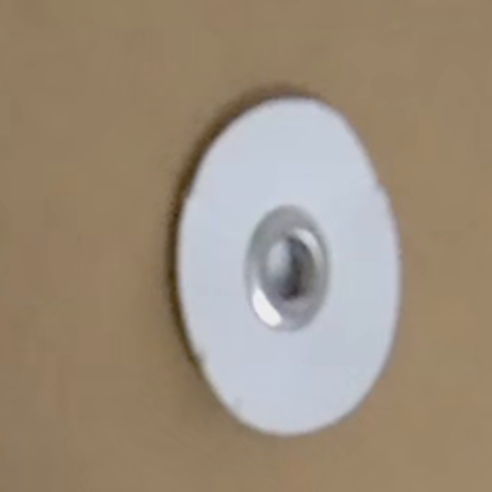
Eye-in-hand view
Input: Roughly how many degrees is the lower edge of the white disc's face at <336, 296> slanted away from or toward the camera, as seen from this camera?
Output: Away by 3 deg.
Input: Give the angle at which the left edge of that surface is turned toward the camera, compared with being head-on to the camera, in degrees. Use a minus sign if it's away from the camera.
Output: 55
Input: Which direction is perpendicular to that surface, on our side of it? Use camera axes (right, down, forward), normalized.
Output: [0.78, 0.00, -0.63]
